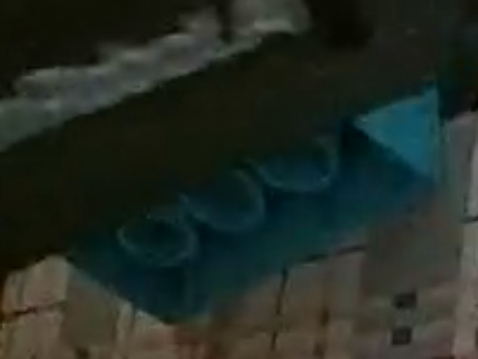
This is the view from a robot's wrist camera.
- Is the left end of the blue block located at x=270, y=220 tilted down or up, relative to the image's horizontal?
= down
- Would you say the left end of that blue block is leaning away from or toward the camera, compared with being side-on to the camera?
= away
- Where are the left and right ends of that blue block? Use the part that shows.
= x=89, y=302 and x=454, y=136
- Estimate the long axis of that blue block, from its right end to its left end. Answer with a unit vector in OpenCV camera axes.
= [-0.74, 0.35, 0.58]
